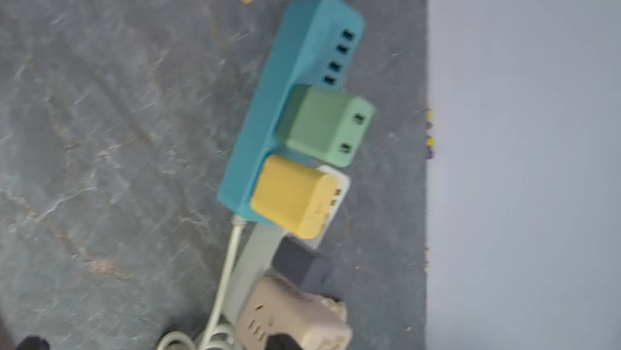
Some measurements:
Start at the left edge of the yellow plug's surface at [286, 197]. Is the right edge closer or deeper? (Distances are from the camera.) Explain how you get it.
Normal (right, down, forward): x=-0.48, y=-0.10, z=-0.87
Result: Closer

